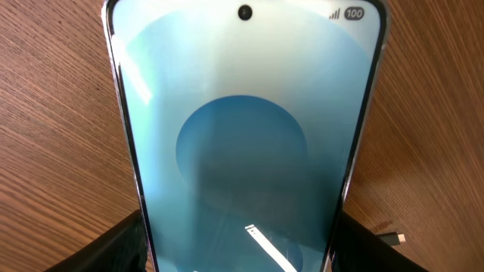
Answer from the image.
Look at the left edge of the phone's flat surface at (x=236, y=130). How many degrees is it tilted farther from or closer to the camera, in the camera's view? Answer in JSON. {"direction": "farther", "degrees": 3}
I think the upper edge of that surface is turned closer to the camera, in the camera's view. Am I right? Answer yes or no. yes
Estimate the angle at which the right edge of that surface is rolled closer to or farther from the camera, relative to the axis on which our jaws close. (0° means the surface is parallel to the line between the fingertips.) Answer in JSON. {"direction": "closer", "degrees": 2}
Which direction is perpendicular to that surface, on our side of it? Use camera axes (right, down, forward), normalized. x=-0.03, y=0.41, z=-0.91
